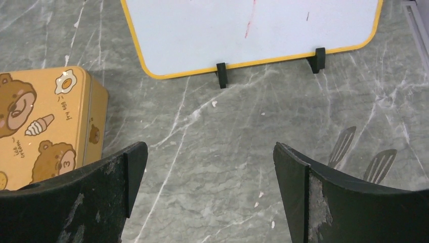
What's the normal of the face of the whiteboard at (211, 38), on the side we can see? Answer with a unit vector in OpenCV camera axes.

x=0.16, y=0.52, z=-0.84

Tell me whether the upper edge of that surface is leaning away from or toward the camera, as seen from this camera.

toward

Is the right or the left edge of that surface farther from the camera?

right

